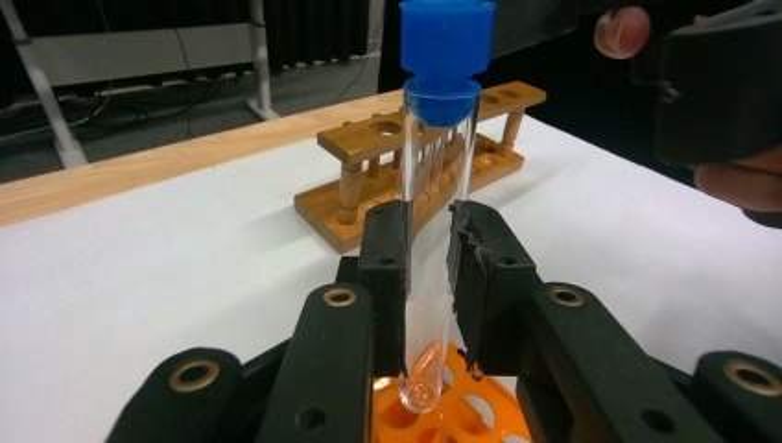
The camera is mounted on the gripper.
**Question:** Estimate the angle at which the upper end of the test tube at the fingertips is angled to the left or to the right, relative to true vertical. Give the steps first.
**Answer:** Ends: upper x=435, y=80; lower x=423, y=412
Axis, lower to upper (right, down, forward): [-0.03, -0.83, -0.55]
Up: [0.11, -0.78, -0.62]
Result: 9° left.

